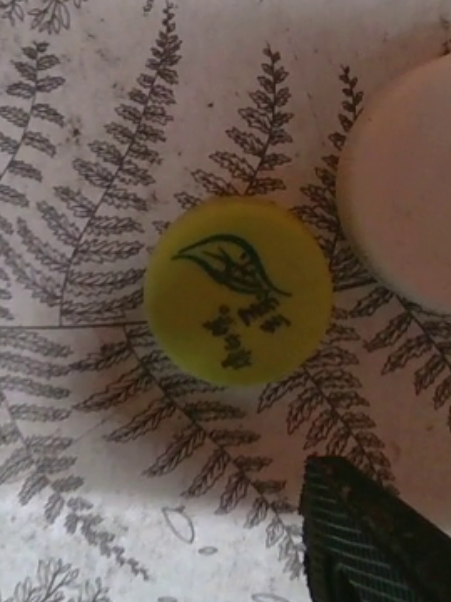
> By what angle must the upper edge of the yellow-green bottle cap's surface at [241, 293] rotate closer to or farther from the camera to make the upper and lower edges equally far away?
Turn it farther from the camera by 11 degrees
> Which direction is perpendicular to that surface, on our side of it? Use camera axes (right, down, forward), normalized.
[-0.01, 0.20, -0.98]
